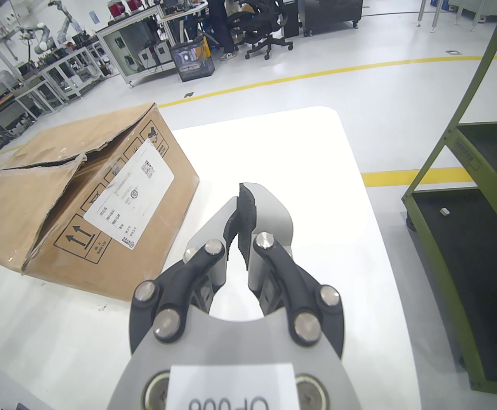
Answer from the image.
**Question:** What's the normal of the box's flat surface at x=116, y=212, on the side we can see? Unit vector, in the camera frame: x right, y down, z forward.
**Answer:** x=0.95, y=0.06, z=-0.30

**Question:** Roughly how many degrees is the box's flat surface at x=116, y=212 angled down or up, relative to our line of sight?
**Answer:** 6 degrees down

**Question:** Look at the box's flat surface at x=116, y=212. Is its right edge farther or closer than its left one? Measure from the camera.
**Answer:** farther

